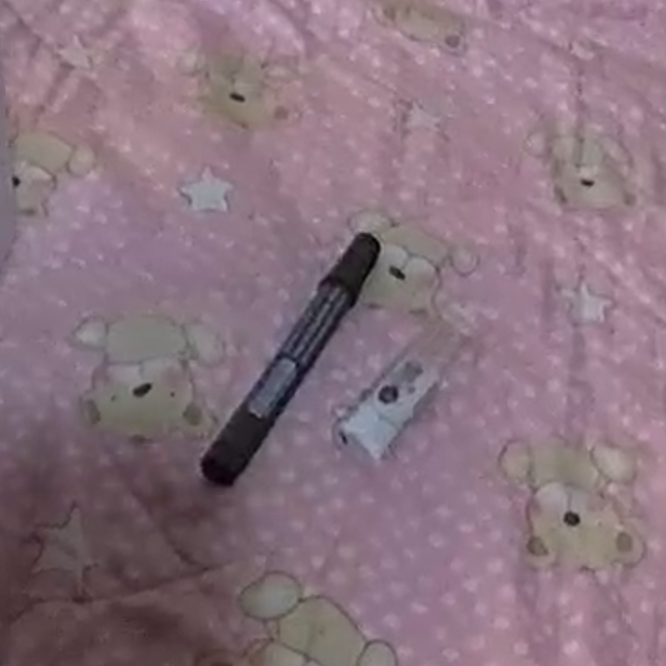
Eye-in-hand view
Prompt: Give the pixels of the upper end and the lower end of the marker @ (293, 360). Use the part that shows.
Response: (372, 235) and (209, 481)

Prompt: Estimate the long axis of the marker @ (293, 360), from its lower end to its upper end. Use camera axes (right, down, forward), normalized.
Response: [0.41, -0.61, 0.68]

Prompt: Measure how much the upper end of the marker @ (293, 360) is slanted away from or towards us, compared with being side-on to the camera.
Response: 41 degrees away.

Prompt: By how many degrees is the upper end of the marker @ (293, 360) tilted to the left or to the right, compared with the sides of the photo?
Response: 34 degrees right.

